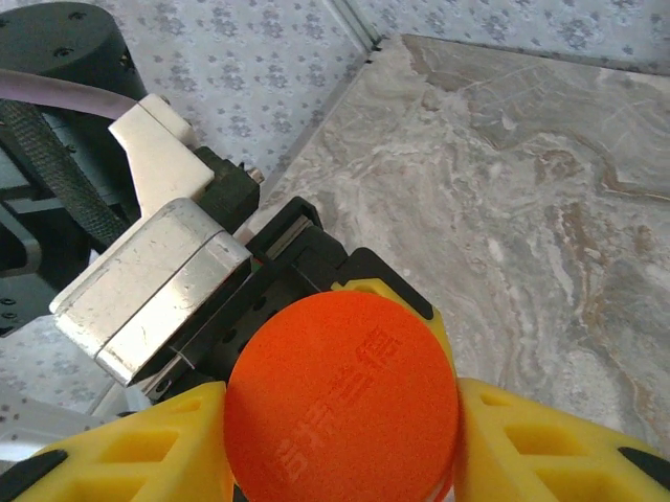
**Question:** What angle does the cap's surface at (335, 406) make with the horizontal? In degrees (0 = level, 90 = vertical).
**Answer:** 30°

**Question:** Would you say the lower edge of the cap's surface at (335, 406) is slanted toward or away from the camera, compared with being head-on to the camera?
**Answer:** toward the camera

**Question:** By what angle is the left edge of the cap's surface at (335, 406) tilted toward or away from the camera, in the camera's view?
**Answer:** away from the camera by 6°

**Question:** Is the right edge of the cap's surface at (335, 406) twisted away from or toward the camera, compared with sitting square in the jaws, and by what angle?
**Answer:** toward the camera by 5°

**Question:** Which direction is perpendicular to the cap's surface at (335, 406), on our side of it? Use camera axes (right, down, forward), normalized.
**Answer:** x=-0.10, y=-0.52, z=-0.85

